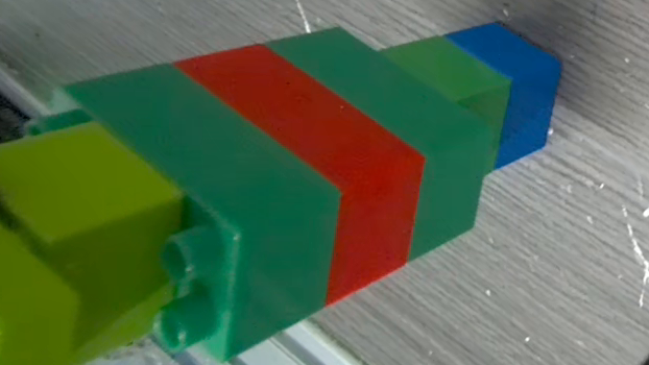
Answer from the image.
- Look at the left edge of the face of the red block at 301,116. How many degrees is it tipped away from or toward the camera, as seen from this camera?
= 8° toward
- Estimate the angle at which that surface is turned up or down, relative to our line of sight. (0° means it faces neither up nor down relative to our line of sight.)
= 50° up
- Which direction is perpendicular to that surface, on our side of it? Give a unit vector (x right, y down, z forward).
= x=0.08, y=-0.72, z=-0.69
